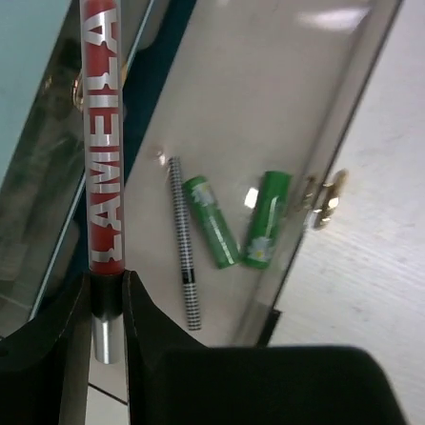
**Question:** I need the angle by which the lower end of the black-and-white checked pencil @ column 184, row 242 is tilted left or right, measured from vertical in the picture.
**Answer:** right by 7°

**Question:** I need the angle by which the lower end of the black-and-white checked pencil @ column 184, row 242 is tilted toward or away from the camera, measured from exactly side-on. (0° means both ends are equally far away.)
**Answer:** toward the camera by 3°

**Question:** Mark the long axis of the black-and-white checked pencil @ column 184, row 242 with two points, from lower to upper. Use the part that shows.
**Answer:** column 194, row 330 and column 173, row 157

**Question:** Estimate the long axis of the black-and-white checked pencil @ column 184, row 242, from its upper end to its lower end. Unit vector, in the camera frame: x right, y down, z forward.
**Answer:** [0.13, 0.98, -0.11]

